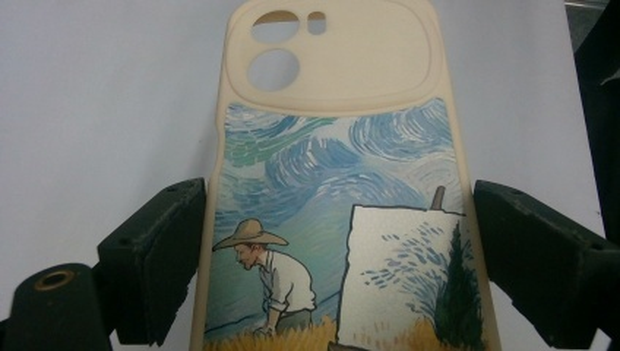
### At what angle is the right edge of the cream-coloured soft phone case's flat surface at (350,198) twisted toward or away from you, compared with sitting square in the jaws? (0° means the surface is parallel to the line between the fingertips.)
Toward by 1°

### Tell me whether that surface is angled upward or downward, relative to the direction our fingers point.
Up

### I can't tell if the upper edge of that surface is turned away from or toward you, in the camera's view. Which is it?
Away

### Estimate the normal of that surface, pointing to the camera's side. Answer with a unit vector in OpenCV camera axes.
(-0.02, -0.38, -0.93)

